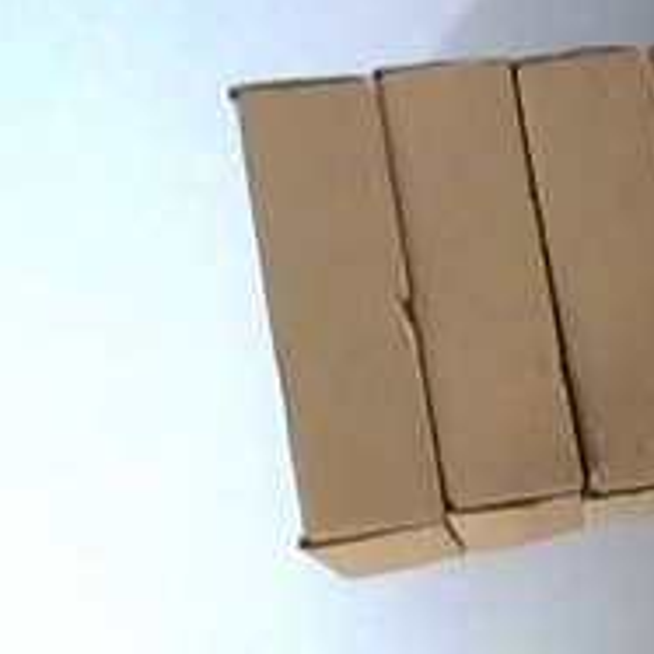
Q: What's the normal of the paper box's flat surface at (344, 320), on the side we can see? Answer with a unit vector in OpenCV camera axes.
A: [-0.20, -0.27, -0.94]
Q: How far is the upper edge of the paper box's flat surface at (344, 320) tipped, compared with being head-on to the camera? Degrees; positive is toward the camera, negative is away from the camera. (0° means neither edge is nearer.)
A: -16
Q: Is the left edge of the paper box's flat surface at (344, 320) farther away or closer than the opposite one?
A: farther away
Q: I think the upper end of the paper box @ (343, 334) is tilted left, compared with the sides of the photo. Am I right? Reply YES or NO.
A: YES
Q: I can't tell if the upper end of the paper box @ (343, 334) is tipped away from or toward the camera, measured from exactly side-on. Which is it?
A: away
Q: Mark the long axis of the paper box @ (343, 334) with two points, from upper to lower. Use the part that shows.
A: (307, 82) and (378, 571)
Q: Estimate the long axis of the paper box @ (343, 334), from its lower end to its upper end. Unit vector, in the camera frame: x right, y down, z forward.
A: [-0.10, -0.95, 0.29]
